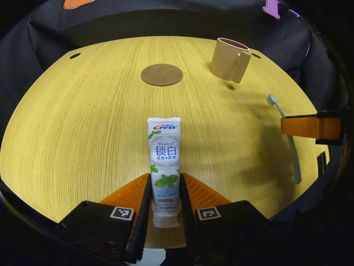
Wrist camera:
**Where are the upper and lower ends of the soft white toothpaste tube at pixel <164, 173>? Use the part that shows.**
<163, 117> and <166, 227>

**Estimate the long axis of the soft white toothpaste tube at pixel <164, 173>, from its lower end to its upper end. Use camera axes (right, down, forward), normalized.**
[-0.02, -1.00, 0.09]

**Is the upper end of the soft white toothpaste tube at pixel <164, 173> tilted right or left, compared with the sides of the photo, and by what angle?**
Left by 1 degree

